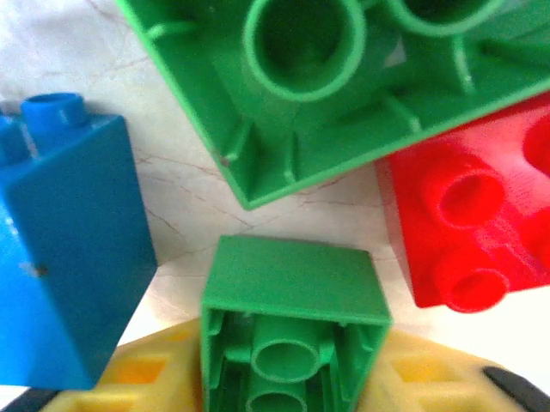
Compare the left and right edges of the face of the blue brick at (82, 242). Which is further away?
right
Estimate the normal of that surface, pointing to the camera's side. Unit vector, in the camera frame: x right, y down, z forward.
x=0.99, y=0.02, z=-0.12
